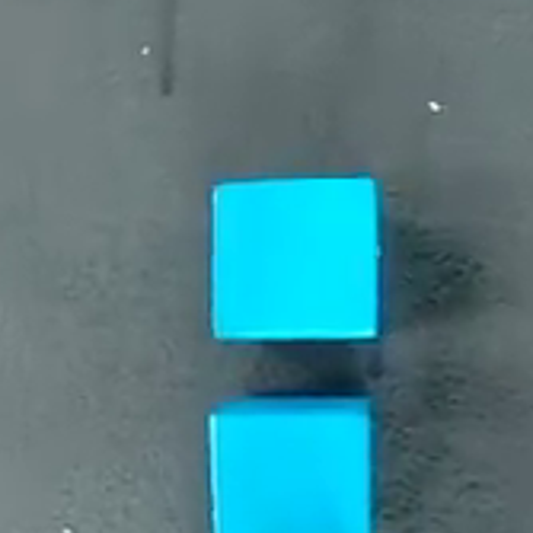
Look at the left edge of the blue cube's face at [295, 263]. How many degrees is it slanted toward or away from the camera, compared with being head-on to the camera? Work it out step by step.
Normal (right, down, forward): (-0.18, -0.08, -0.98)
Result: 8° away from the camera
